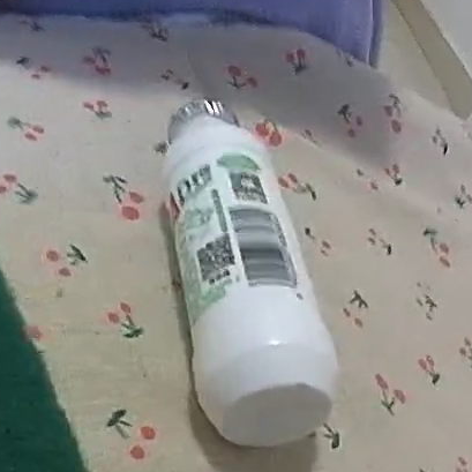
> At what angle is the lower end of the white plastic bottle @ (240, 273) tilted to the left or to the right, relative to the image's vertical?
Right by 12°.
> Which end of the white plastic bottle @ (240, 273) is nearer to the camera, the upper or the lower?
Lower.
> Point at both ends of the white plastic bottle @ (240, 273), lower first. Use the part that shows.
(272, 448) and (195, 100)
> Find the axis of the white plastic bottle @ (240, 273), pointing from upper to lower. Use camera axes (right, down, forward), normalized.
[0.17, 0.74, -0.65]
